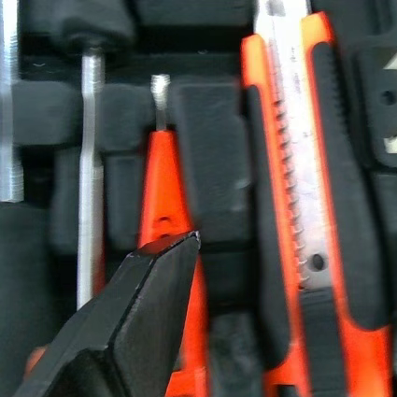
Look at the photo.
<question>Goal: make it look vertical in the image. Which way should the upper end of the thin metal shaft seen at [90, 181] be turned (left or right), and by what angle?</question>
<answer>0 deg.</answer>
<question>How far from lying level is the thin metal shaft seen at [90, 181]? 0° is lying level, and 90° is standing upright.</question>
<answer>3 deg.</answer>
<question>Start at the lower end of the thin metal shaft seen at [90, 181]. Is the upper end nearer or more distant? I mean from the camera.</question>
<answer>More distant.</answer>
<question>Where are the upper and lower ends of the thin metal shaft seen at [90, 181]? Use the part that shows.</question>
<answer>[90, 48] and [90, 307]</answer>
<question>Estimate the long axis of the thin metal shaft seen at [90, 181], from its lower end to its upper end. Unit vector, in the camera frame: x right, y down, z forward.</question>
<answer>[-0.03, -0.98, 0.20]</answer>
